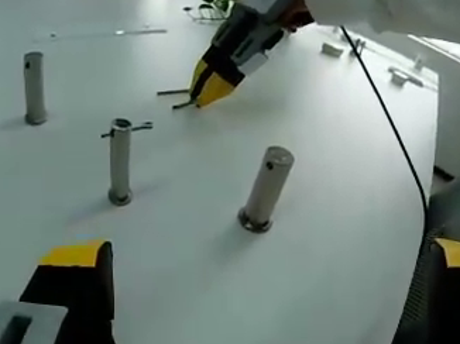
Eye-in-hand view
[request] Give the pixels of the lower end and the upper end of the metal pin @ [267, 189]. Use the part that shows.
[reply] [251, 231] and [282, 147]
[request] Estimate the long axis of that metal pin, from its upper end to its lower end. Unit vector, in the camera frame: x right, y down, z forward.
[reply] [-0.20, 0.76, 0.61]
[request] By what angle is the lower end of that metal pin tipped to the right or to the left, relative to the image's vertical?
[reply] Left by 20 degrees.
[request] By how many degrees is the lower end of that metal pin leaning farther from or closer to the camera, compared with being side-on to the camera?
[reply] Farther by 40 degrees.
